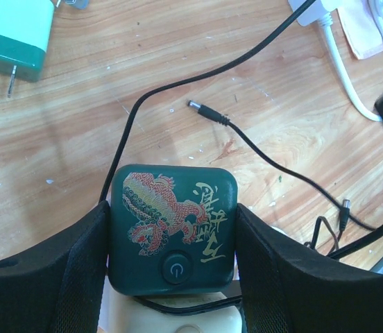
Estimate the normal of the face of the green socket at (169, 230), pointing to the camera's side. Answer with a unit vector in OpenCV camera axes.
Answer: x=0.25, y=0.03, z=-0.97
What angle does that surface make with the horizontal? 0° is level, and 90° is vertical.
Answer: 16°
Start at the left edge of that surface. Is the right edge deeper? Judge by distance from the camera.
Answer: yes
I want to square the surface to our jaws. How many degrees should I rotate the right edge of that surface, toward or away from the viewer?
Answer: turn it toward the viewer by 12°
